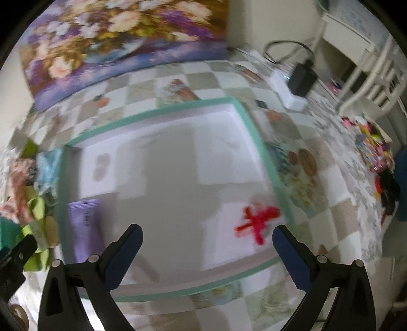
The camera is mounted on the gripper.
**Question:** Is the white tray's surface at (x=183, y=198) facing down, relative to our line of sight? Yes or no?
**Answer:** no

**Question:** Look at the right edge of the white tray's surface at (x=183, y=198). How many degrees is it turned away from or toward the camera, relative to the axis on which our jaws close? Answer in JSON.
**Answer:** {"direction": "away", "degrees": 4}

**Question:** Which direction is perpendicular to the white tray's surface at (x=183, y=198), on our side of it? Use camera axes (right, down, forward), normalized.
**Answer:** x=0.05, y=-0.42, z=-0.90

